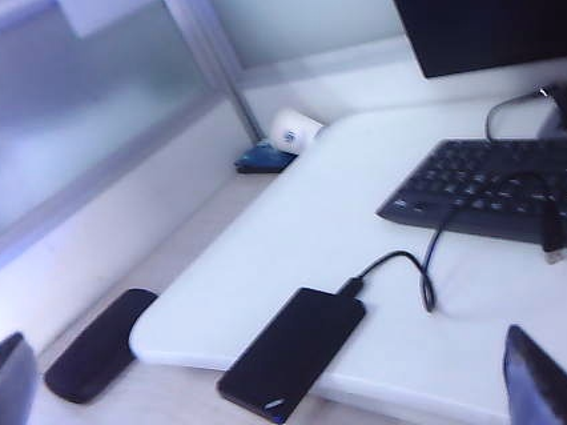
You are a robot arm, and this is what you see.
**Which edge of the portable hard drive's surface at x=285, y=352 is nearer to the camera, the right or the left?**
the right edge

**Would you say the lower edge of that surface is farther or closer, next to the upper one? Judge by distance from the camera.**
closer

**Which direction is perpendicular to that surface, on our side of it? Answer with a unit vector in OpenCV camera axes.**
(-0.42, -0.79, -0.44)

